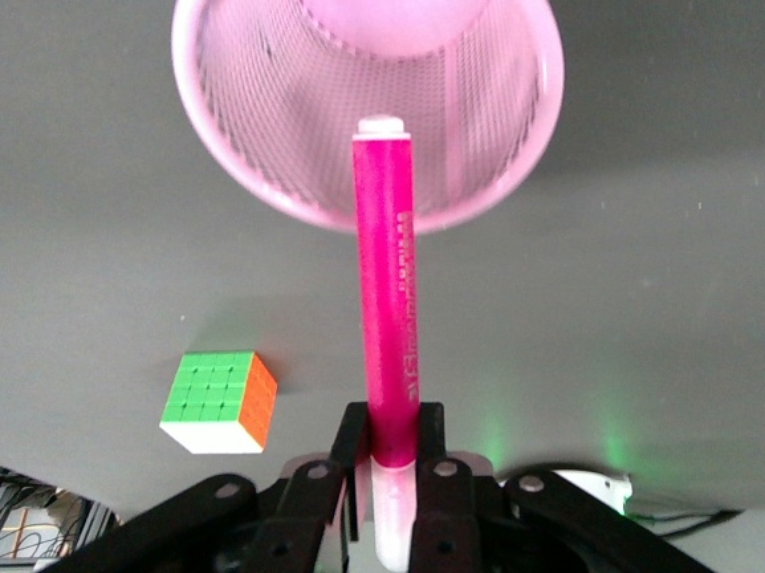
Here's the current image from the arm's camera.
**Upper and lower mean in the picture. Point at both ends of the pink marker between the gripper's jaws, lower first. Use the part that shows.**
398,570 and 381,115

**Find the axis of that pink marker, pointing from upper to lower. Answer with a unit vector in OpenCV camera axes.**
(0.04, 0.94, 0.34)

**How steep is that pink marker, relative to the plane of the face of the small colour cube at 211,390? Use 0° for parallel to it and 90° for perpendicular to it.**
56°

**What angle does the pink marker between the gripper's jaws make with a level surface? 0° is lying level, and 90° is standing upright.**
33°

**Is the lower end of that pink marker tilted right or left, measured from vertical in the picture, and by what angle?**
2° right

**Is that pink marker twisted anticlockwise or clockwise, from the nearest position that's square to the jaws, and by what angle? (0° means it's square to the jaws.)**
0°

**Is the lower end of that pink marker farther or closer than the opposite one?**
farther

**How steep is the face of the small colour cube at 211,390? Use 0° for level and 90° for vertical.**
89°

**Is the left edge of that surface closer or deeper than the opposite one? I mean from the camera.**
deeper

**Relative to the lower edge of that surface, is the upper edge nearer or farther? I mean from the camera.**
farther

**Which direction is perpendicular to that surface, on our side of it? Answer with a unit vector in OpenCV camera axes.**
(-0.16, -0.59, -0.79)

